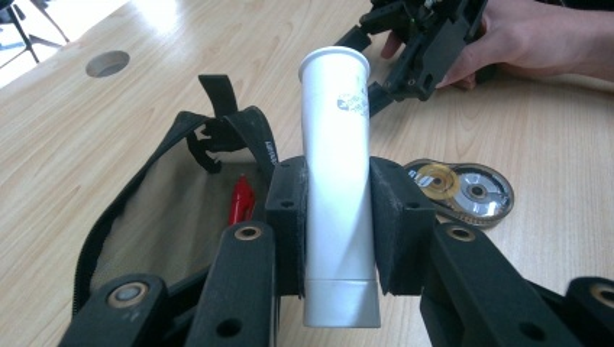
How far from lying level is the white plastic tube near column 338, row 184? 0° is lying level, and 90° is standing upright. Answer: 17 degrees.
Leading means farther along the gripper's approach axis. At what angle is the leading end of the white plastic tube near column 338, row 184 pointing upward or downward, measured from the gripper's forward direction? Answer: 55 degrees up.
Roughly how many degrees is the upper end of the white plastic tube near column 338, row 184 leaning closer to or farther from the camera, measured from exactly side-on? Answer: 18 degrees farther.
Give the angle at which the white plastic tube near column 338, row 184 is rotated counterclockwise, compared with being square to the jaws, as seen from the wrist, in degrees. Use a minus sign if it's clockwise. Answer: 0
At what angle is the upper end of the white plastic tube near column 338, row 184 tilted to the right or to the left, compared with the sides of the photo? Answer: 1 degree left.
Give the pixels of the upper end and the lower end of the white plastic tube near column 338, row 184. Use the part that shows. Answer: column 334, row 46 and column 341, row 326
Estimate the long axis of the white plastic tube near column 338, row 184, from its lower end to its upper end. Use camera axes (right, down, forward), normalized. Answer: (0.01, -0.96, 0.29)
